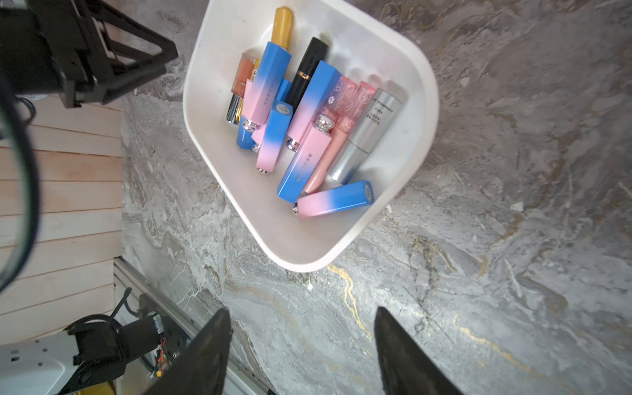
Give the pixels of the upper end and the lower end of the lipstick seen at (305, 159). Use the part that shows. (328, 117) and (283, 199)
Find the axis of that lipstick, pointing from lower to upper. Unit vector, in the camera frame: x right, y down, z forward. [0.52, -0.77, -0.38]
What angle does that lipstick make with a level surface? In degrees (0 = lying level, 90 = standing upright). 0 deg
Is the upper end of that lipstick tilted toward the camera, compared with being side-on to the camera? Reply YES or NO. YES
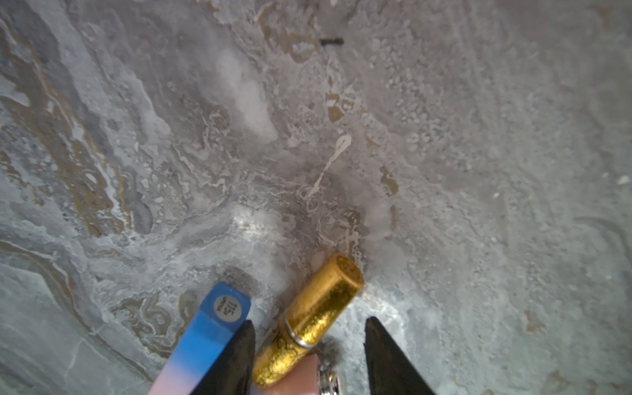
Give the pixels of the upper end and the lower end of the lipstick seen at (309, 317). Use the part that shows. (353, 261) and (256, 386)
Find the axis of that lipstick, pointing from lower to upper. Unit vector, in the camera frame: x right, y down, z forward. [0.57, -0.80, -0.18]
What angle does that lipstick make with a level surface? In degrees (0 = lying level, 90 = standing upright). 4 deg
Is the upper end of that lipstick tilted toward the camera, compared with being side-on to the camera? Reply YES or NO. YES
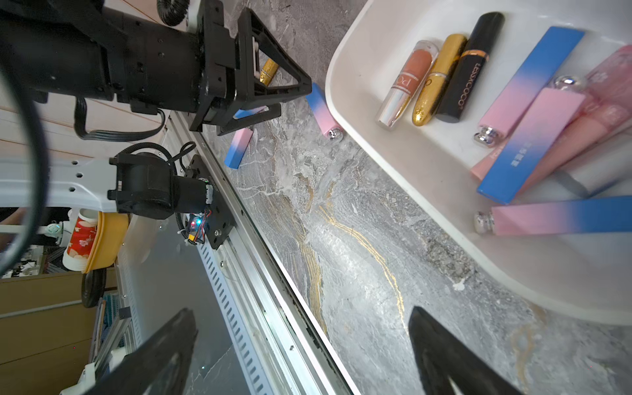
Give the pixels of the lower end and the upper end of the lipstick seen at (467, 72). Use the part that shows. (443, 121) and (496, 11)
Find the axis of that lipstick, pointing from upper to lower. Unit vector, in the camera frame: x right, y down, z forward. [-0.42, 0.90, 0.13]
